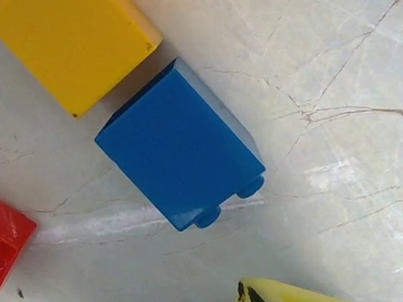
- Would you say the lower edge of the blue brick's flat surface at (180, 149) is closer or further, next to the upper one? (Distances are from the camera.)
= further
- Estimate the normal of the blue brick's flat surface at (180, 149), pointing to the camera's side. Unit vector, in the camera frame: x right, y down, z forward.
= x=0.00, y=0.32, z=-0.95
